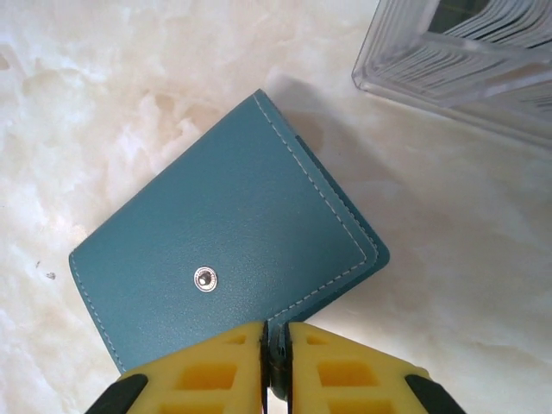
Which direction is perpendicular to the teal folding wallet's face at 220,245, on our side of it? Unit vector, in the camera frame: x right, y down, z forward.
x=-0.30, y=-0.04, z=-0.95

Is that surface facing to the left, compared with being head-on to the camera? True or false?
True.

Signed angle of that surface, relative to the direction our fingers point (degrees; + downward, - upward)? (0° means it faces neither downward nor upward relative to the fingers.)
-27

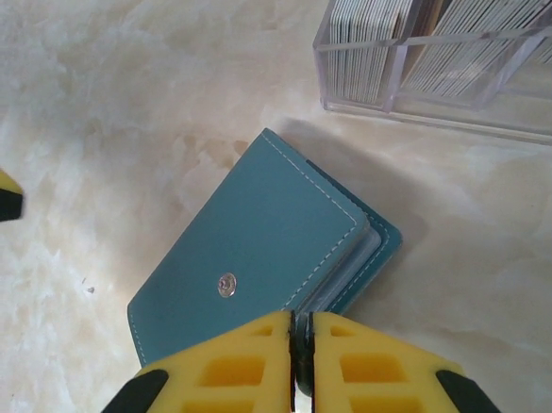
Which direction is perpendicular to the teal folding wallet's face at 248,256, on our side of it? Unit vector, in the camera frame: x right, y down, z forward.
x=-0.61, y=-0.30, z=-0.73

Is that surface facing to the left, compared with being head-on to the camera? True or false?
True.

